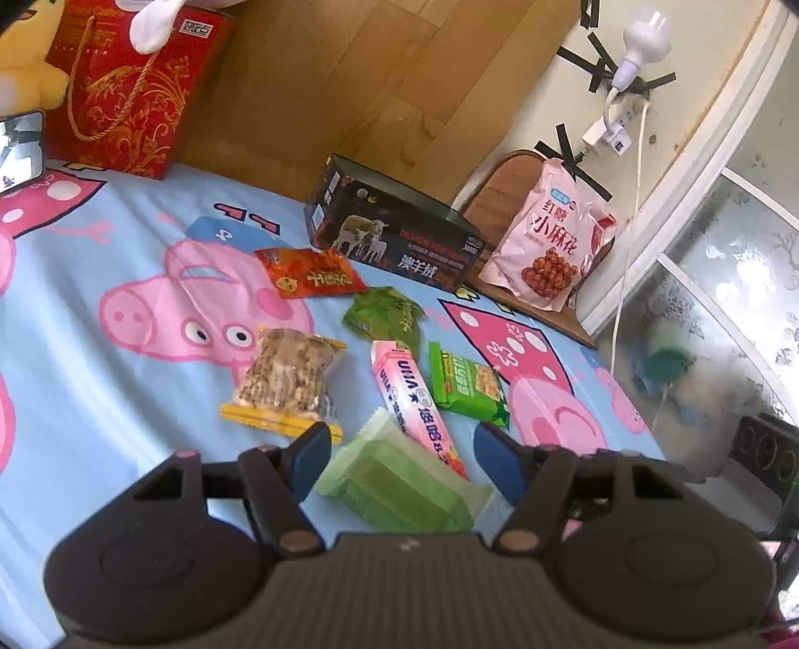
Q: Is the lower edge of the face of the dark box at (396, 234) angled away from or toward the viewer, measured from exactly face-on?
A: Away from the viewer
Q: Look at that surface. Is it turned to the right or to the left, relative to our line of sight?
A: To the right
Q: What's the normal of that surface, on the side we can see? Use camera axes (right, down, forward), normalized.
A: (0.30, 0.59, -0.75)
